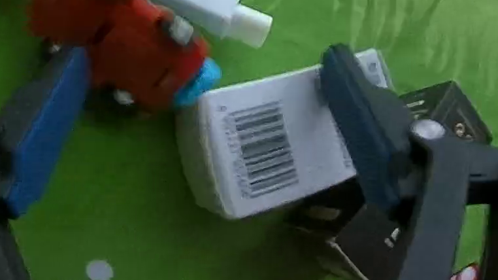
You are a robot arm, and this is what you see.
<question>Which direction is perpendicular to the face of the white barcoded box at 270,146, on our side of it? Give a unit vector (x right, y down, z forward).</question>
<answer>[0.36, -0.03, -0.93]</answer>
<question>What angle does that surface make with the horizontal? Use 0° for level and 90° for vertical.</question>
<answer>1 deg</answer>
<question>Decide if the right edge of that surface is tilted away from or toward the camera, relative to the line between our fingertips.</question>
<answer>away</answer>
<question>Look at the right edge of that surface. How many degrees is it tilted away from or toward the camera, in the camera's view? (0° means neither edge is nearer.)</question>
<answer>away by 24 deg</answer>
